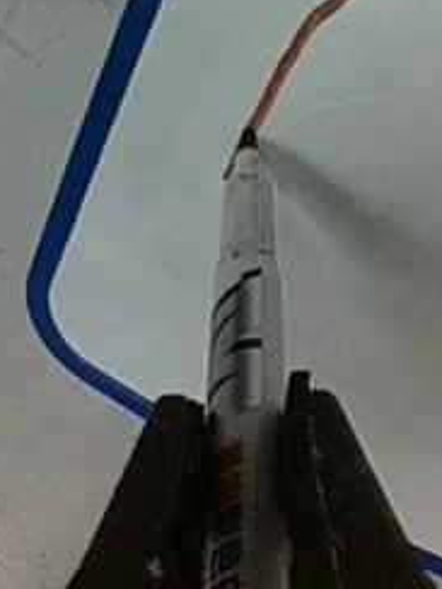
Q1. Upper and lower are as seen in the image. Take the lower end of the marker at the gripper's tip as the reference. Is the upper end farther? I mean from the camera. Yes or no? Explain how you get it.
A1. Ends: upper (249, 131); lower (245, 588)
Axis, lower to upper (right, down, forward): [0.03, -0.69, 0.72]
Result: yes

